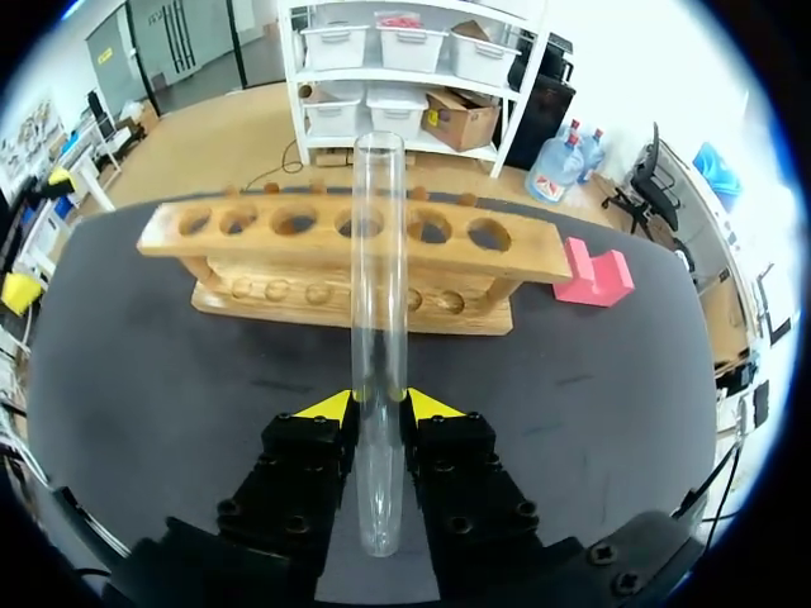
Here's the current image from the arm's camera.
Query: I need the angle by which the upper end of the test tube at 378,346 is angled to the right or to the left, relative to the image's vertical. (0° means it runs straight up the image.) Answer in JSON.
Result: {"direction": "none", "degrees": 0}
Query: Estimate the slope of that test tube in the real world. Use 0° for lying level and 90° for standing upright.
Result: 23 deg
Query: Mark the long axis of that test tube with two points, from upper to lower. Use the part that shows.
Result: 379,132 and 382,556
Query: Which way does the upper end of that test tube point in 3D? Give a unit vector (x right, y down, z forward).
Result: x=-0.01, y=-1.00, z=0.03
